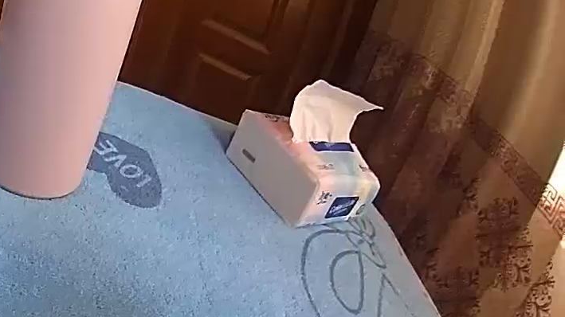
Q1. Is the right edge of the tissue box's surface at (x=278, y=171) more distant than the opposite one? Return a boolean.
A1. False

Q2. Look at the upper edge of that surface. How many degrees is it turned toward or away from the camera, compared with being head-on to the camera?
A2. 2 deg away from the camera.

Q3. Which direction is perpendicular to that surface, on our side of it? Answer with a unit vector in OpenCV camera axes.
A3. (-0.54, -0.05, -0.84)

